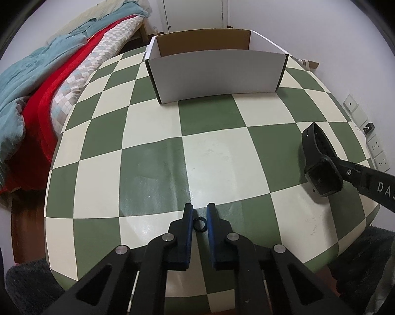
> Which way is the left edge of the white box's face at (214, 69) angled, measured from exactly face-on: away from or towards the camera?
towards the camera
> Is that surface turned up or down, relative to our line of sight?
down
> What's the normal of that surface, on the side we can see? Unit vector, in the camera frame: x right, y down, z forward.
[0.16, 0.87, -0.47]
